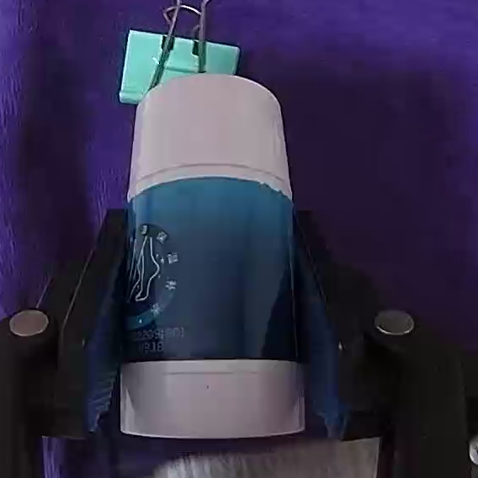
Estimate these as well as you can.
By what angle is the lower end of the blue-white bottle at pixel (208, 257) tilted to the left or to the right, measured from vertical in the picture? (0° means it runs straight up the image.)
right by 3°
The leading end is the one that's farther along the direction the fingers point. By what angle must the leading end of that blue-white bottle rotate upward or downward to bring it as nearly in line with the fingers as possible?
turn it down by 45°
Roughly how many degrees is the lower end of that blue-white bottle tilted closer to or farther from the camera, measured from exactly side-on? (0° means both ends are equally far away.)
closer by 13°
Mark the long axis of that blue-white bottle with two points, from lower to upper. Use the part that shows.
(219, 439) and (198, 73)
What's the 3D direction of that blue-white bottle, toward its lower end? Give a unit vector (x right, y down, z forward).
[0.08, 0.97, -0.23]
